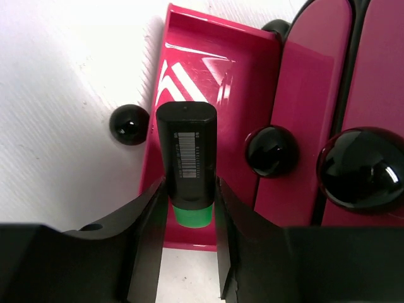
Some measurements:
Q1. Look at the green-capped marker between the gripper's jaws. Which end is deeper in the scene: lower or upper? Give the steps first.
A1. Ends: upper (186, 101); lower (192, 228)
Axis, lower to upper (right, down, forward): (0.00, -0.73, -0.69)
Result: Lower.

